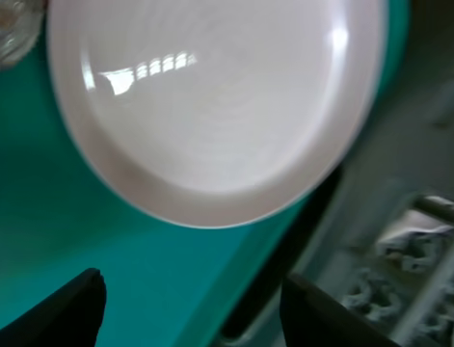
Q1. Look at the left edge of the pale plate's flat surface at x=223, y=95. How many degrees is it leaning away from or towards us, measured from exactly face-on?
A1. towards by 28 degrees

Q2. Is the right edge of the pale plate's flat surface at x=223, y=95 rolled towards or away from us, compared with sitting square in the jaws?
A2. away

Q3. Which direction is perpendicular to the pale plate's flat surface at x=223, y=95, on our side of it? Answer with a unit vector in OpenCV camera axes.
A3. x=0.47, y=0.30, z=-0.83

